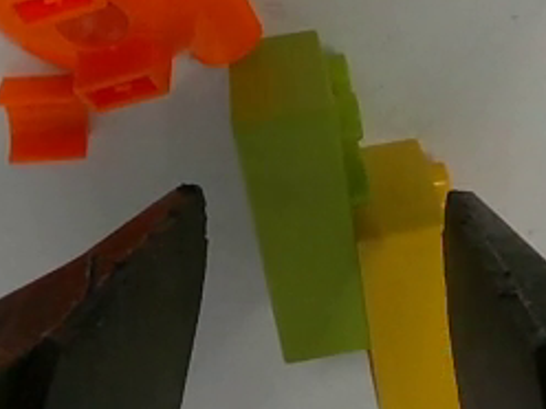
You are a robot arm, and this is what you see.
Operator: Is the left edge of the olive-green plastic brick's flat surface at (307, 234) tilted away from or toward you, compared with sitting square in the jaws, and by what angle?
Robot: 9 deg toward.
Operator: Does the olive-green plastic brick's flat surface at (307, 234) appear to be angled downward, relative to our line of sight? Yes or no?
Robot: Yes.
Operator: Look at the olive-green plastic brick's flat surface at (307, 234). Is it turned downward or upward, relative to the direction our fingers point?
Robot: Up.
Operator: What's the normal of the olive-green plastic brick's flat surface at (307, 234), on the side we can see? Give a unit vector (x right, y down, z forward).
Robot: (0.06, 0.61, -0.79)
